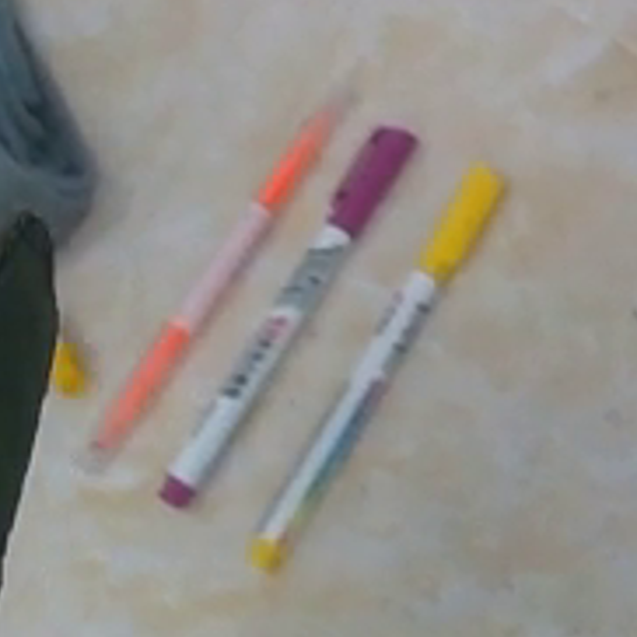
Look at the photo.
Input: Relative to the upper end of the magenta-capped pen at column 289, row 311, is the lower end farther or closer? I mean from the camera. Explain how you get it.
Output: Ends: lower column 170, row 504; upper column 403, row 128
Axis, upper to lower (right, down, forward): x=-0.51, y=0.84, z=-0.20
Result: closer
